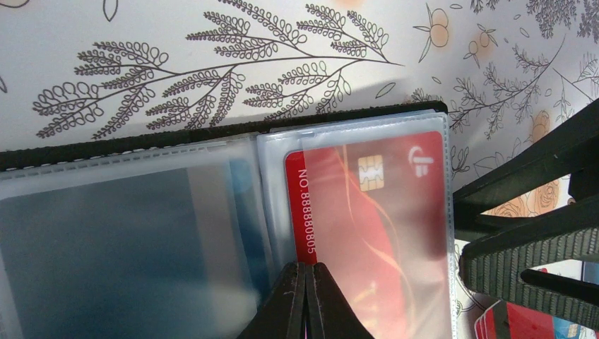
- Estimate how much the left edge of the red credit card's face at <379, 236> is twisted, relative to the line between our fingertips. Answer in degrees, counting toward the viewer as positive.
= 16
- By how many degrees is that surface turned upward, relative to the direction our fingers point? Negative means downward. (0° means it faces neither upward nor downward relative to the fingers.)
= 16
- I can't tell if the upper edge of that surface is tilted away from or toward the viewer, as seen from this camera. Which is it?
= Toward
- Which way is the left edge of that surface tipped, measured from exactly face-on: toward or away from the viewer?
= Toward
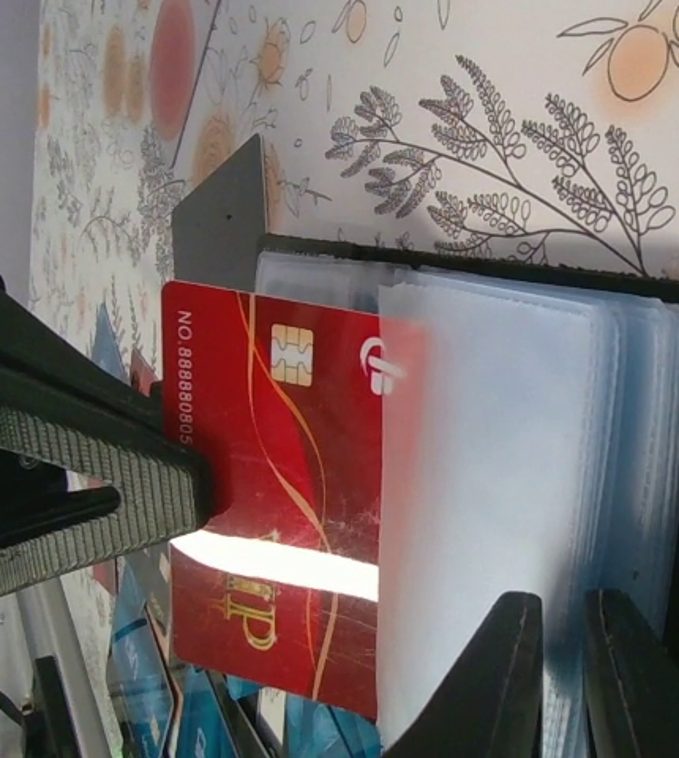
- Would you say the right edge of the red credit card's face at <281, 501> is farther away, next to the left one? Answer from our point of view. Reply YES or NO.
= NO
